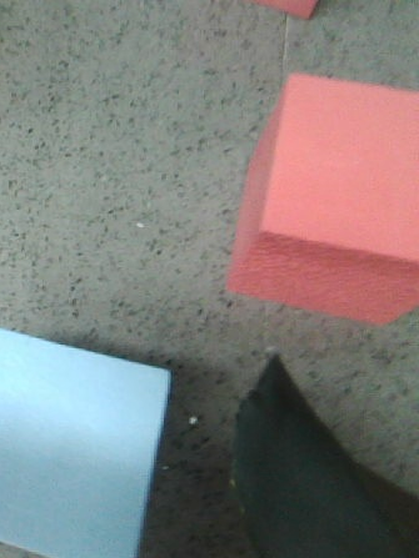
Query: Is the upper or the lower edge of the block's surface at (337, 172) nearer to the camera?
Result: The lower edge.
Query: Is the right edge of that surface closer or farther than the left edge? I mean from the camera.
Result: Farther.
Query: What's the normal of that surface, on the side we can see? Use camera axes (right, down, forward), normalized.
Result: x=0.17, y=-0.33, z=-0.93
